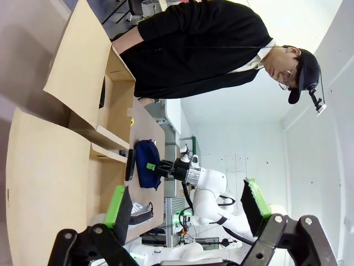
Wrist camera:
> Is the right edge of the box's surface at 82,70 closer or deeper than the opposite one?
Deeper.
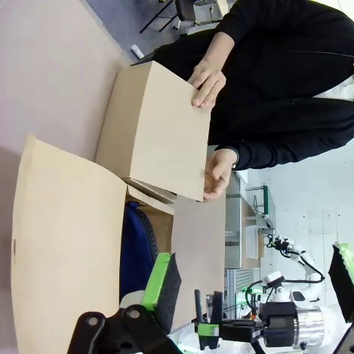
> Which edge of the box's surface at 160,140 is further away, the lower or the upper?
The upper edge.
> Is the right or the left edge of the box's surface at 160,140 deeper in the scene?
The right edge.
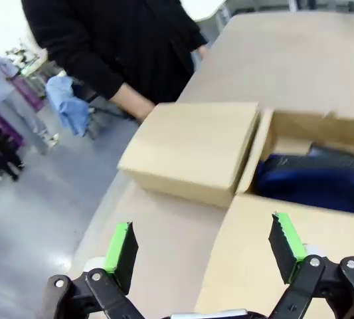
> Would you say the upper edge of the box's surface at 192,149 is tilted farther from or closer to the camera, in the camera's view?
Farther from the camera.
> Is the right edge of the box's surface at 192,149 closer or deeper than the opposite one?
Closer.
